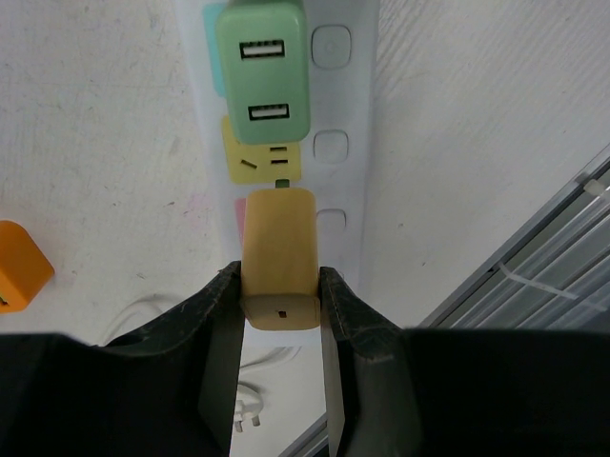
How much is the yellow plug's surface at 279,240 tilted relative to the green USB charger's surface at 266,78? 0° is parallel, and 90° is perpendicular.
69°
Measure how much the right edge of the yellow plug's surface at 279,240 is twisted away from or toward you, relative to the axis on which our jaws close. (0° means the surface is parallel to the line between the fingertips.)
0°
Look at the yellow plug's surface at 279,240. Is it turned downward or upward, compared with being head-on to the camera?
up
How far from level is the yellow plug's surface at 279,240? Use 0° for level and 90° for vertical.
65°
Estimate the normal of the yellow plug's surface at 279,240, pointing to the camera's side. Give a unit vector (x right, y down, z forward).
[0.01, -0.49, -0.87]
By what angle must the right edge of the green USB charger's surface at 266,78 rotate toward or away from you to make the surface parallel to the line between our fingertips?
turn it toward me by 2°
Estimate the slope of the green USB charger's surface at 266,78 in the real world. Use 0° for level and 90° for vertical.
4°
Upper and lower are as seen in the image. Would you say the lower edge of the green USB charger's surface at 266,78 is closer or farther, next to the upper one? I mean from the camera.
farther
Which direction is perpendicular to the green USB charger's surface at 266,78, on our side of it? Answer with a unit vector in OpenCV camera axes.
[0.04, 0.64, -0.77]
